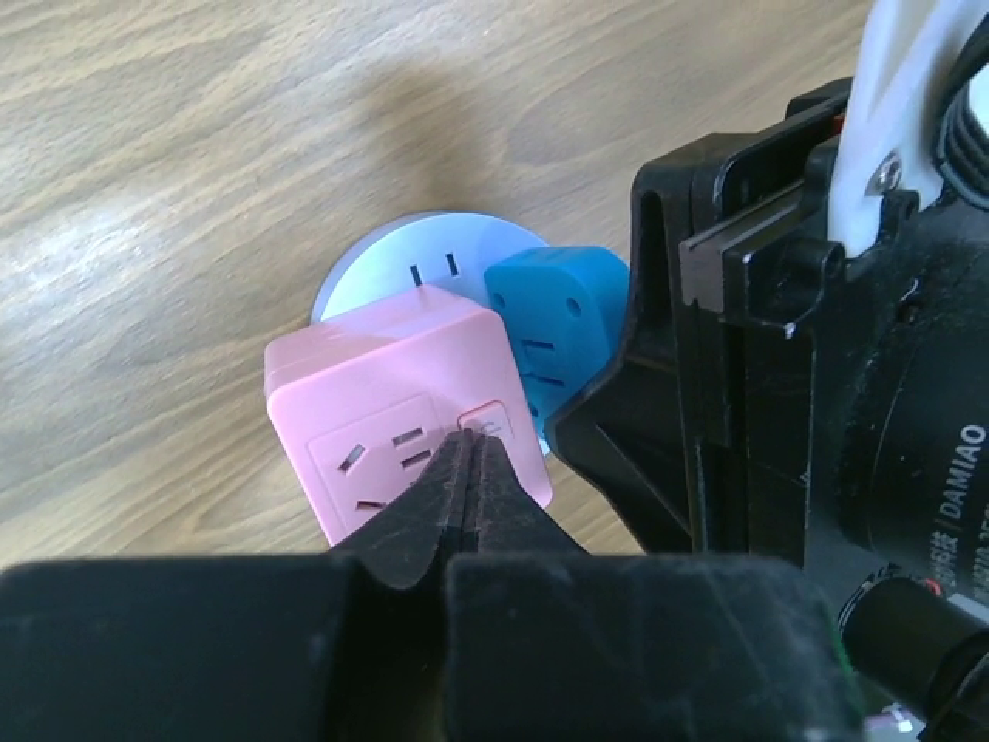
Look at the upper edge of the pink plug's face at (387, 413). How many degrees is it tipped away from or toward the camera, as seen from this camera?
toward the camera by 14°
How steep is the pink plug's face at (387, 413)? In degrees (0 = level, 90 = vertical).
4°
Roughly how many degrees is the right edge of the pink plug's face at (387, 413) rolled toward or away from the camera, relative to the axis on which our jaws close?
away from the camera by 18°
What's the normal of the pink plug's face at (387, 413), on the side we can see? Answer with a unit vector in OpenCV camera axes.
(0.30, 0.18, -0.94)
